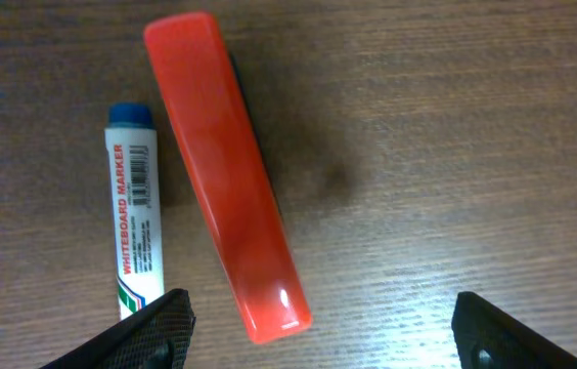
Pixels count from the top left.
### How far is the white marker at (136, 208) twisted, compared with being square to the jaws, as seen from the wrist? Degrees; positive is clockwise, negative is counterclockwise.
-1

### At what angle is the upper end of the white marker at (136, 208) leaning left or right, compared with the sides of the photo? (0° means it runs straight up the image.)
4 deg left

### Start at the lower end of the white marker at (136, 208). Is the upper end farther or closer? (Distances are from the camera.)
closer

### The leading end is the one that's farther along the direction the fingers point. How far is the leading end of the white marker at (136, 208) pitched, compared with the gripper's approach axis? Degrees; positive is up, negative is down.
71

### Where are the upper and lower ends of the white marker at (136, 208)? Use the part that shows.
(128, 103) and (144, 314)

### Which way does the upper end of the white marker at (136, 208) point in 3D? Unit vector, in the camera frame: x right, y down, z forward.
x=-0.02, y=-0.99, z=-0.10

